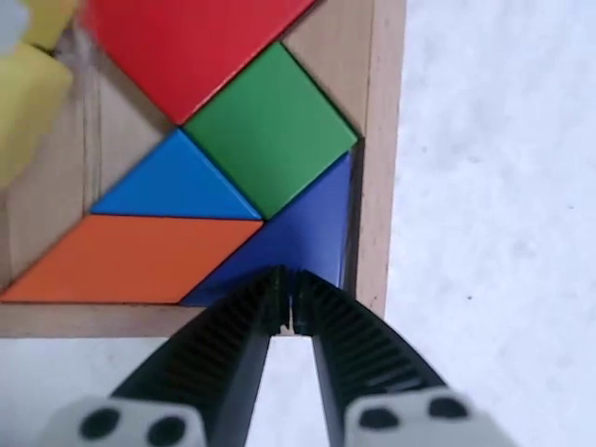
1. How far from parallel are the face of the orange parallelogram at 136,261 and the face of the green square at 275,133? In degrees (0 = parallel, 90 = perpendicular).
2°
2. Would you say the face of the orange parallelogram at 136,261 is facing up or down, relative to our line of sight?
down
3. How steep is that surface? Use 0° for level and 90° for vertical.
5°
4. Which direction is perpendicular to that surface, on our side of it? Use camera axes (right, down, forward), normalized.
[0.10, 0.22, -0.97]
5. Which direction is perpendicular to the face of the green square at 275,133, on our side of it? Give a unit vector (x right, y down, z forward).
[0.07, 0.20, -0.98]
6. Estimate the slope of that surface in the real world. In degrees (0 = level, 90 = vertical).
4°
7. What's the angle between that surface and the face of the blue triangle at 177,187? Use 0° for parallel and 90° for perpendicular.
1°
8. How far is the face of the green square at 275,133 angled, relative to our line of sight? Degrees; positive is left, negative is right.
-1
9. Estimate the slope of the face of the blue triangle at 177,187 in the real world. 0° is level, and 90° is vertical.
5°
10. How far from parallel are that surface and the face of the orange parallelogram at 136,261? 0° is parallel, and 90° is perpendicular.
2°
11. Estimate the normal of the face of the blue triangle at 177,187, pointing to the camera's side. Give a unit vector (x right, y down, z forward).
[0.07, 0.21, -0.97]
